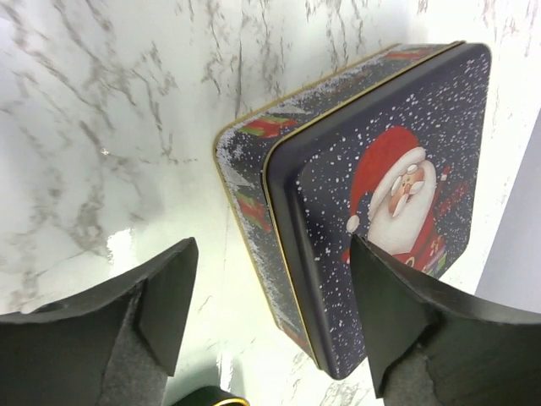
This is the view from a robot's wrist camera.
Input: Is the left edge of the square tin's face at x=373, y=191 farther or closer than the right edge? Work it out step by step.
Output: Normal (right, down, forward): x=0.59, y=0.31, z=-0.74
Result: Closer
